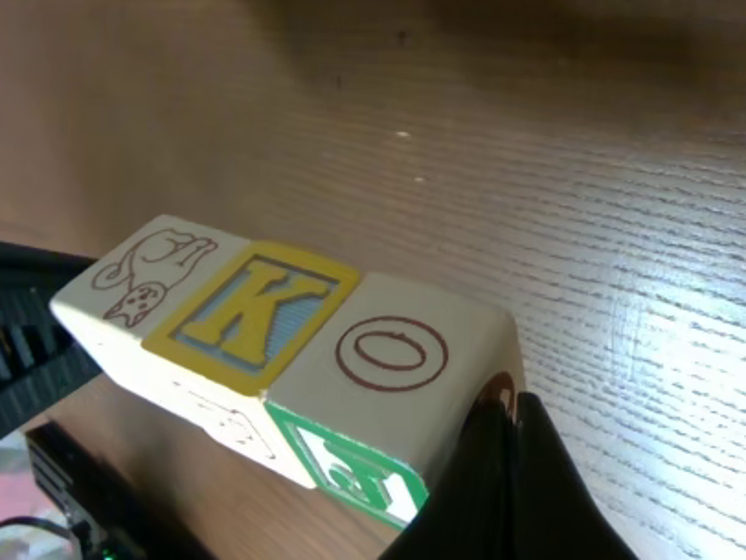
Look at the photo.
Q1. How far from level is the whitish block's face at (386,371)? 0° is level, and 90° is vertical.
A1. 65 degrees.

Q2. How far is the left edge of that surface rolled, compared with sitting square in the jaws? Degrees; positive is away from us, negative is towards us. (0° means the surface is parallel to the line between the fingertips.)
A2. 7

